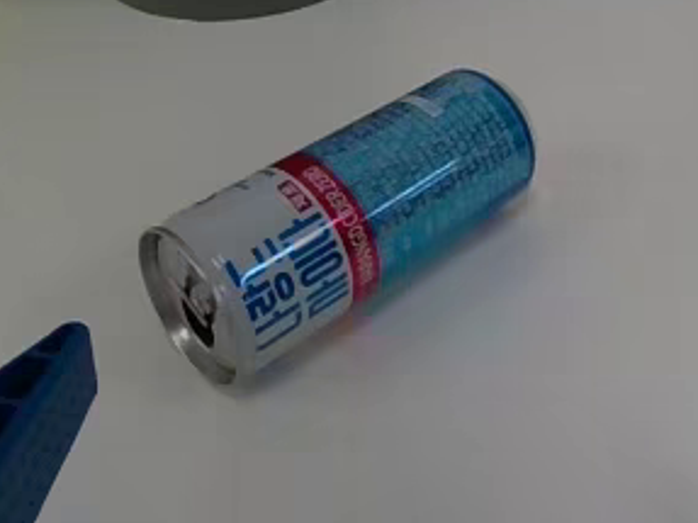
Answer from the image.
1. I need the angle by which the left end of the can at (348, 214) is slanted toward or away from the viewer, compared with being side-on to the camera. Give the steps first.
Ends: left (166, 331); right (520, 104)
Axis, right to left (right, down, forward): [-0.73, 0.49, -0.47]
Result: 31° toward the viewer
